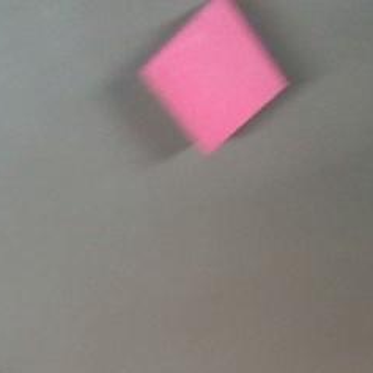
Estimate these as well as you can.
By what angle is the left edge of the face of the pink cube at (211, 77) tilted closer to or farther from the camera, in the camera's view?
3° closer to the camera.
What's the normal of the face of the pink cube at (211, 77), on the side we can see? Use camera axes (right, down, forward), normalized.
(0.02, 0.23, -0.97)
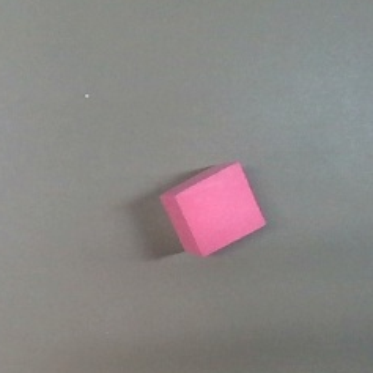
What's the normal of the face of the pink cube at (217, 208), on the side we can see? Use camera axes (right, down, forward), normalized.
(0.22, -0.01, -0.98)
